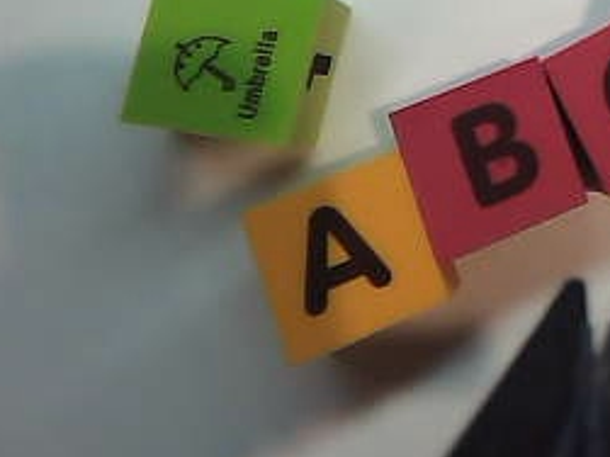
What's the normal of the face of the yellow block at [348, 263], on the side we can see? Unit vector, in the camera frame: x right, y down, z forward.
[-0.20, 0.05, -0.98]
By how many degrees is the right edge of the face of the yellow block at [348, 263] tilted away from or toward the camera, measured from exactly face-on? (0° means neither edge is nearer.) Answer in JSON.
{"direction": "toward", "degrees": 10}
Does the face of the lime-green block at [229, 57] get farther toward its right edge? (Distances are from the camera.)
no
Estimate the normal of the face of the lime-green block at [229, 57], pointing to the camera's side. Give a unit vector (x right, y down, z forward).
[-0.19, 0.07, -0.98]
